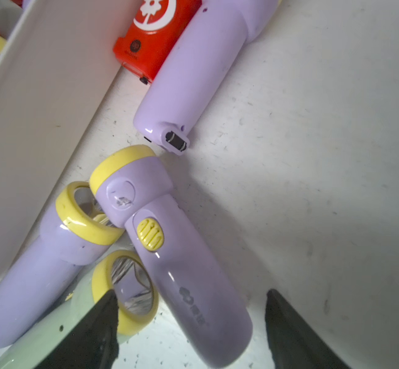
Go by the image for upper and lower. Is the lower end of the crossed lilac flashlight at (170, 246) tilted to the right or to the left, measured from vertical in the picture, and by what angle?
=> right by 32 degrees
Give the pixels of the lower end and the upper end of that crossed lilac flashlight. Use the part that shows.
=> (239, 355) and (112, 154)
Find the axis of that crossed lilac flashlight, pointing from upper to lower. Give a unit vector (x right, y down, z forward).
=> x=0.59, y=0.80, z=-0.13
